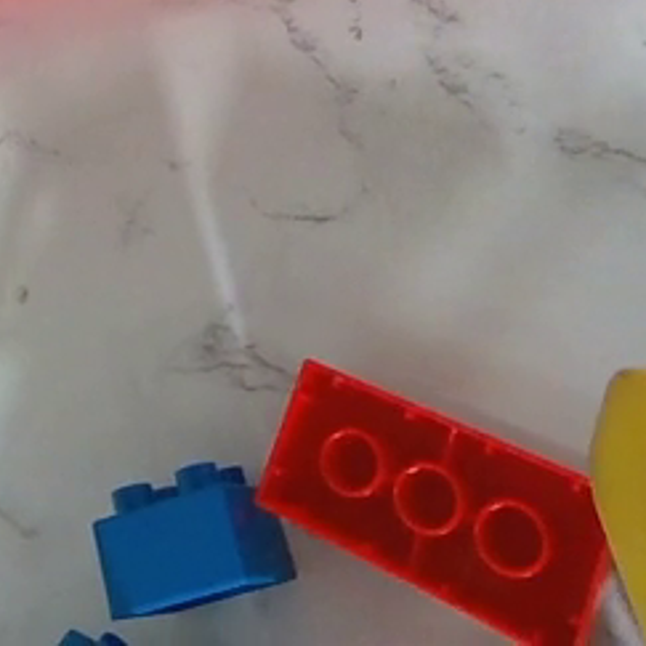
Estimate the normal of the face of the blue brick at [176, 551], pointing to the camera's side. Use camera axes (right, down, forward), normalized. [-0.29, -0.16, -0.94]
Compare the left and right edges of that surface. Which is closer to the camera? right
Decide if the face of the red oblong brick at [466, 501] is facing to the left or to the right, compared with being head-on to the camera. left
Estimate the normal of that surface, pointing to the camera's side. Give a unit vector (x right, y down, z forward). [-0.31, -0.15, -0.94]
